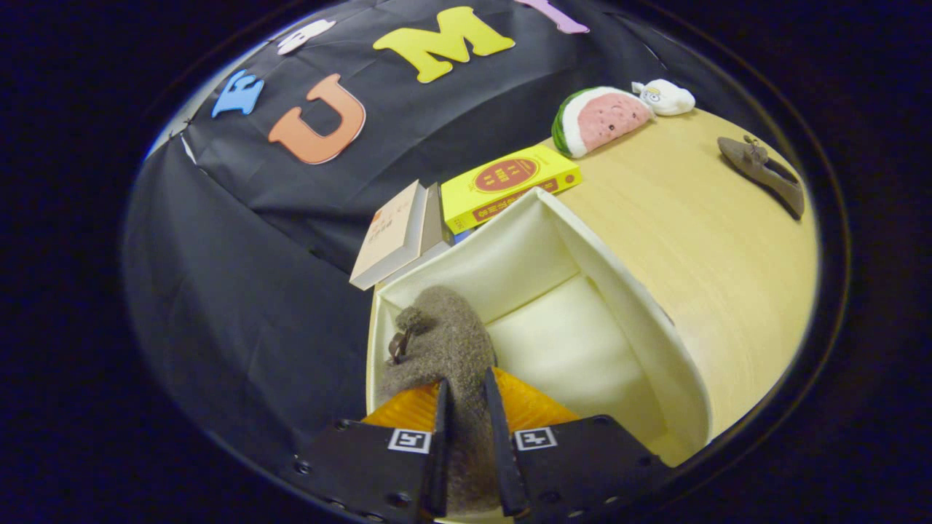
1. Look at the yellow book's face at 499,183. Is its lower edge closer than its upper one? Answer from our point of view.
yes
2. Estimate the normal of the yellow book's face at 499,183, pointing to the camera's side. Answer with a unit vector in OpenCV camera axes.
[-0.43, -0.55, -0.71]
